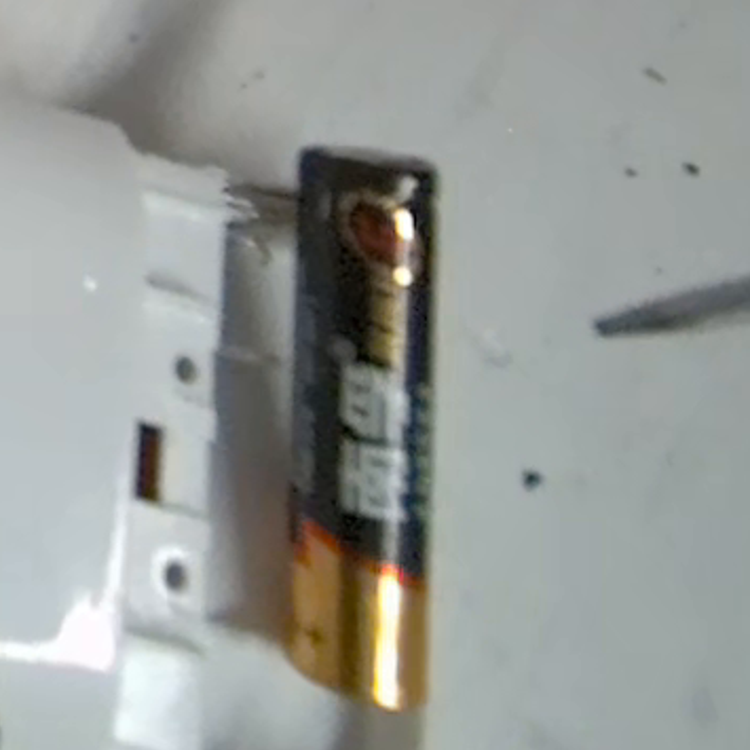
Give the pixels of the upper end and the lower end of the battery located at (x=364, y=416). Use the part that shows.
(x=374, y=153) and (x=353, y=700)
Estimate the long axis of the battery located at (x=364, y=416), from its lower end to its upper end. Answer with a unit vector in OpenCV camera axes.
[0.13, -0.99, 0.06]
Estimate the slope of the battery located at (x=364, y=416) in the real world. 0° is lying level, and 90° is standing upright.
3 degrees
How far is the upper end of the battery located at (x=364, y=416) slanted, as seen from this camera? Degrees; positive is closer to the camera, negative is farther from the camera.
-2
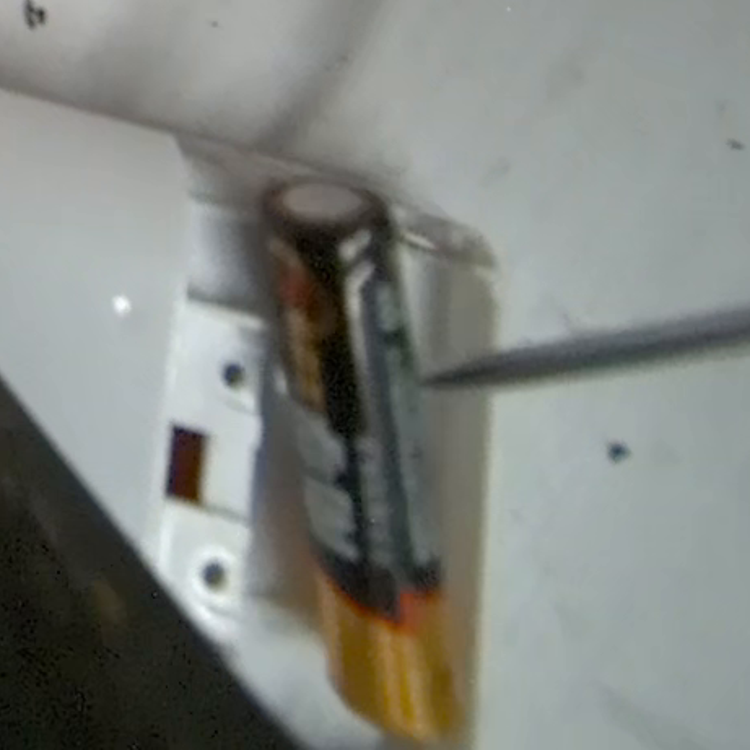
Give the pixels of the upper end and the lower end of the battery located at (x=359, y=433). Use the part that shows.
(x=323, y=179) and (x=401, y=737)
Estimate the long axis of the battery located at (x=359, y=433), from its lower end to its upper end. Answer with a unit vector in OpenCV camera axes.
[-0.01, -0.96, -0.29]
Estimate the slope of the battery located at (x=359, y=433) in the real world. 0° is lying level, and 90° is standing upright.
5 degrees
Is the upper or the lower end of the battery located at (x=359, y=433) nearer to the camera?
the upper end
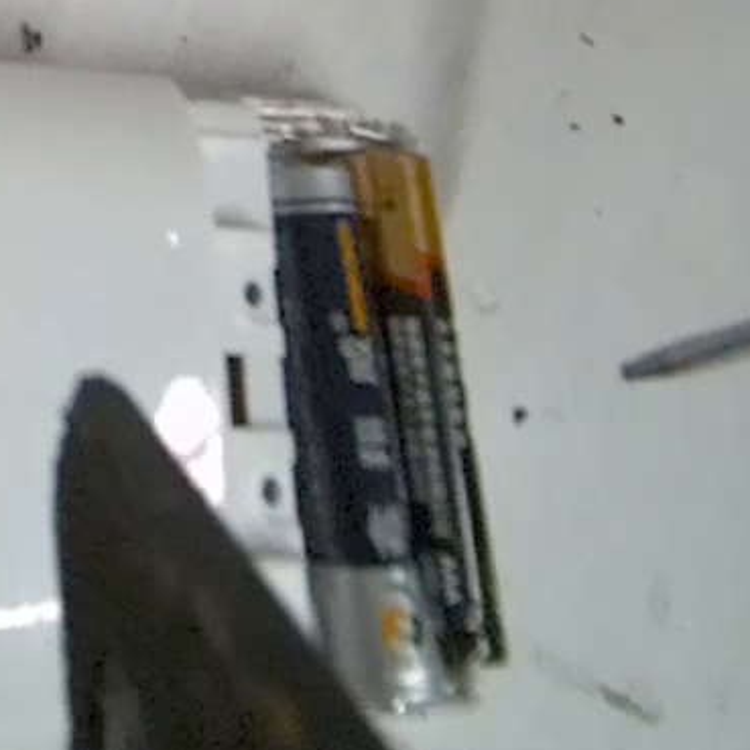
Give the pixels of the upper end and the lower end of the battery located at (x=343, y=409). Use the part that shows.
(x=315, y=148) and (x=376, y=710)
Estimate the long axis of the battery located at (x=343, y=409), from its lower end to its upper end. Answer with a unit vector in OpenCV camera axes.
[-0.03, -0.99, -0.11]
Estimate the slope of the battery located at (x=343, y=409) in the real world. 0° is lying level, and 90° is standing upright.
3 degrees
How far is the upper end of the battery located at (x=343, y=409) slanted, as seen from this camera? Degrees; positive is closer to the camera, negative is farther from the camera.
7
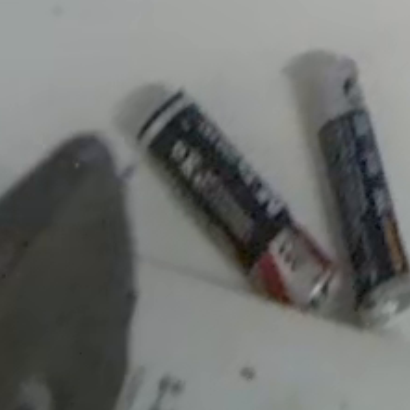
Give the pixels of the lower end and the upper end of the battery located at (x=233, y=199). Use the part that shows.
(x=326, y=306) and (x=141, y=93)
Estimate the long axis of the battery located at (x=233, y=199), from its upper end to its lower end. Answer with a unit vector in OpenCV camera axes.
[0.69, 0.71, -0.16]
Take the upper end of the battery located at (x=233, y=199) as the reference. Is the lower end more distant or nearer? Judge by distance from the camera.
nearer
